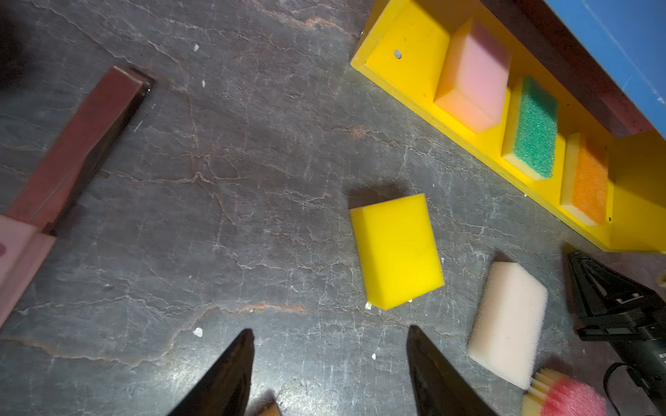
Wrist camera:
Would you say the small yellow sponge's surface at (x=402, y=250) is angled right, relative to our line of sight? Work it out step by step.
Normal (right, down, forward): [0.37, -0.12, -0.92]
Result: Yes.
